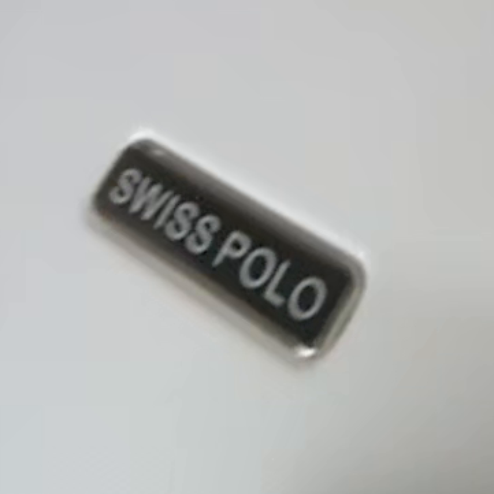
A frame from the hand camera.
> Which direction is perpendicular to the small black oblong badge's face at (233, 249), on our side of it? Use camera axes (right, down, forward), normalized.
[-0.53, -0.35, -0.77]
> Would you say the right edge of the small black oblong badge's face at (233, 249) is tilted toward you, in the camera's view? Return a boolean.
true
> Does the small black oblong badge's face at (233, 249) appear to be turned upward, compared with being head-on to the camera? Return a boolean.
true
